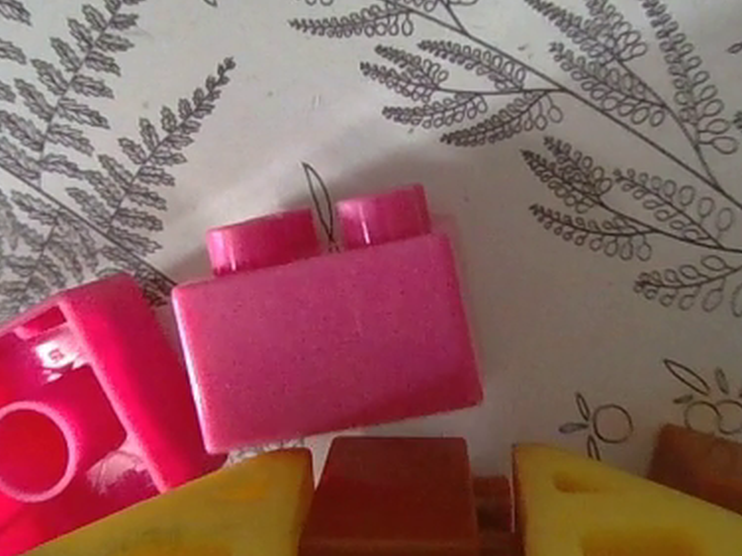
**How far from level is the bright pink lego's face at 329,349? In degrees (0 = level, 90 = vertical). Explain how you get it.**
Normal (right, down, forward): x=-0.12, y=0.13, z=-0.98
Up: x=-0.13, y=0.15, z=-0.98
Result: 1 deg

